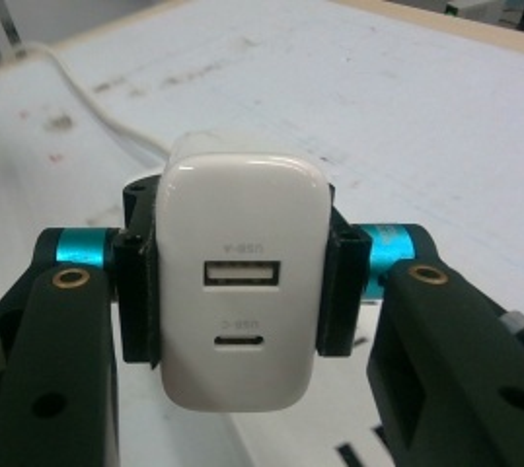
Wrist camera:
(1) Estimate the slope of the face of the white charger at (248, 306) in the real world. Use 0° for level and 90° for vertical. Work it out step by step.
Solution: Normal (right, down, forward): x=0.15, y=0.36, z=-0.92
Up: x=-0.05, y=-0.69, z=-0.72
Result: 66 deg
